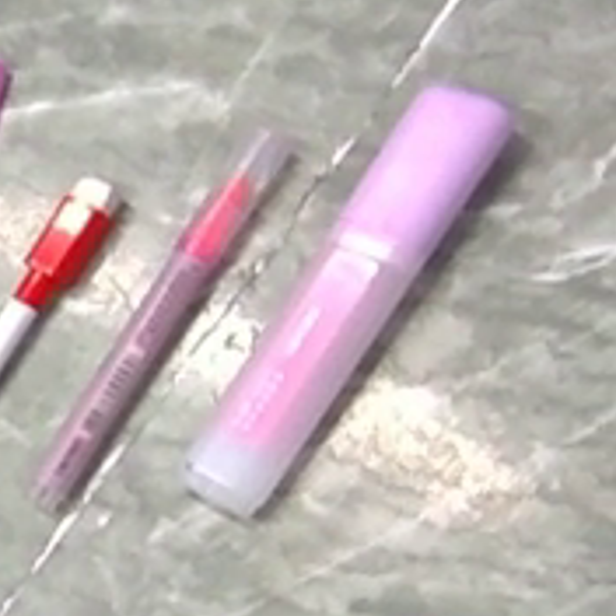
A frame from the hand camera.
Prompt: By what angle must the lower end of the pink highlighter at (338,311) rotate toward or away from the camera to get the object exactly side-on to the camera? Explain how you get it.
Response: Ends: lower (214,506); upper (475,94)
Axis, upper to lower (right, down, forward): (-0.47, 0.87, -0.12)
Result: Turn it away from the camera by 7 degrees

